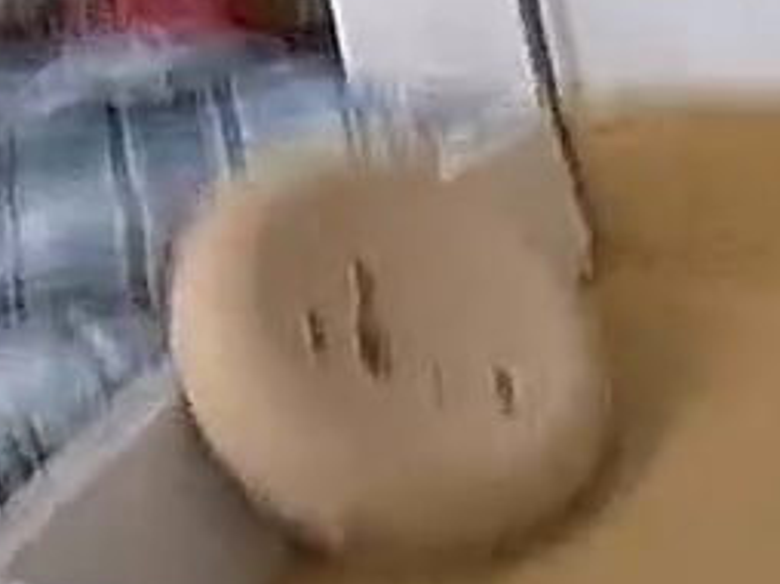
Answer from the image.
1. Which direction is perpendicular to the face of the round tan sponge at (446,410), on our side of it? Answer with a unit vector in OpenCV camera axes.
x=0.41, y=-0.57, z=-0.71
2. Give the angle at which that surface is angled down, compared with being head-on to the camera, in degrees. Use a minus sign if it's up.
-36
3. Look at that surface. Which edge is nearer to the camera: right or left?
The left edge
